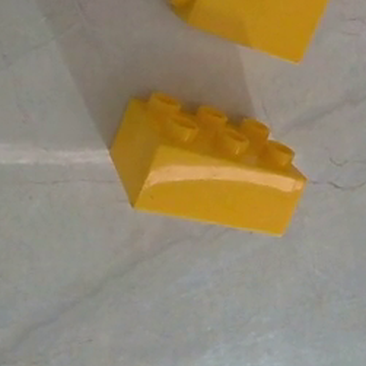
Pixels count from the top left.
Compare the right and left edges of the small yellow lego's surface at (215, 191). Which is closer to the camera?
The left edge
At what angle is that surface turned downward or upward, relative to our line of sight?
Downward by 35 degrees
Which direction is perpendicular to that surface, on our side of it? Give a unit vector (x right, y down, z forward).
[0.28, 0.53, -0.80]
